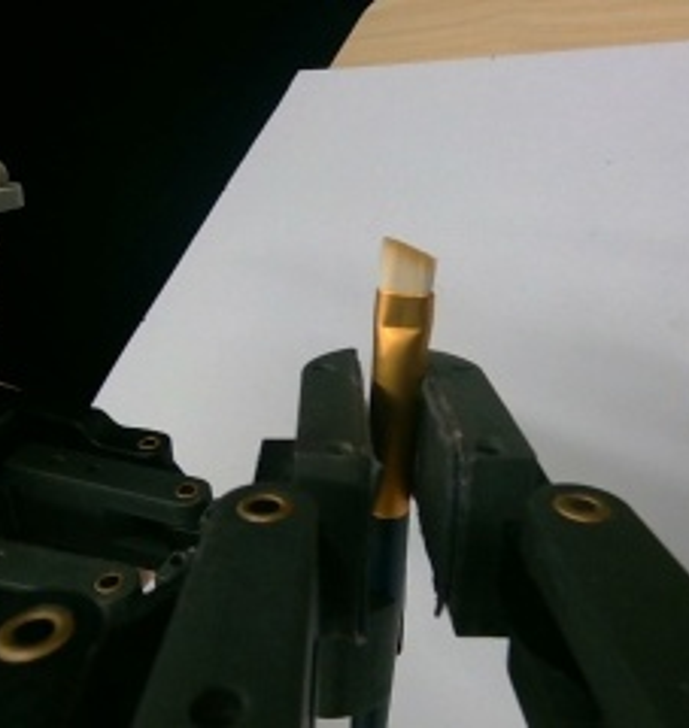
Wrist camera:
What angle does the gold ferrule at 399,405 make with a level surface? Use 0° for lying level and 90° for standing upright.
23°
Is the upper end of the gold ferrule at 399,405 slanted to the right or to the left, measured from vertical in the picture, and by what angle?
2° right
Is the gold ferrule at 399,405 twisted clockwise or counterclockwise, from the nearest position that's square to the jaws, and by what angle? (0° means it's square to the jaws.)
2° CW
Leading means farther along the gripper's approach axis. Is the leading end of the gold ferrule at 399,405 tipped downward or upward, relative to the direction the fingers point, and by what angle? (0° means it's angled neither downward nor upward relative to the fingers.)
71° up
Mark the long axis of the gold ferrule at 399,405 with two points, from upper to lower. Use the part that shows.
403,293 and 394,518
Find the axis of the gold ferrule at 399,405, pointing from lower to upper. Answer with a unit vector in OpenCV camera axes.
(0.04, -1.00, 0.01)
